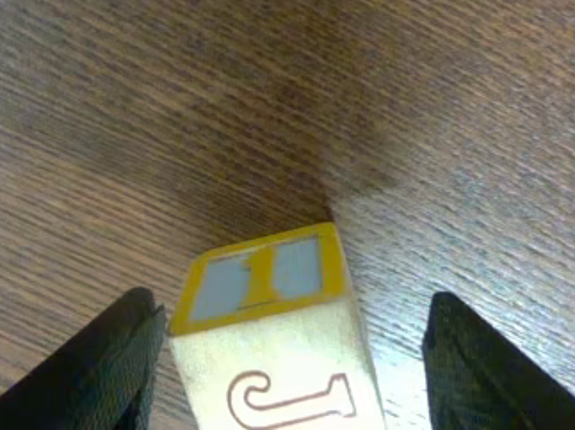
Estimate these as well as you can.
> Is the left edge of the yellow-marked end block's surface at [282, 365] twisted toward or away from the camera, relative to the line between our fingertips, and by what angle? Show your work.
Normal (right, down, forward): (-0.01, 0.25, -0.97)
Line between the fingertips: (1.00, 0.01, -0.01)
Result: 0°
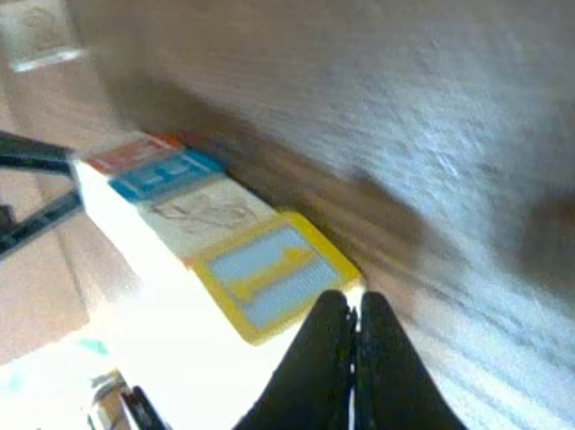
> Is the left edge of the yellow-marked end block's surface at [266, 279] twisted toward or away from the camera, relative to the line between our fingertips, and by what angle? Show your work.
Normal (right, down, forward): (-0.13, -0.76, -0.63)
Line between the fingertips: (0.99, 0.02, -0.11)
Result: 4° away
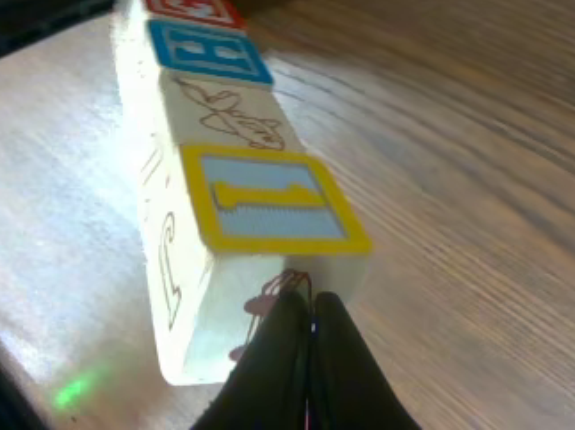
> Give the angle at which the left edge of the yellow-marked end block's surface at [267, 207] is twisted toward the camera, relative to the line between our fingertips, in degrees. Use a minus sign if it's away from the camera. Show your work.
Normal (right, down, forward): (0.21, -0.76, -0.62)
Line between the fingertips: (1.00, 0.01, -0.03)
Result: 13
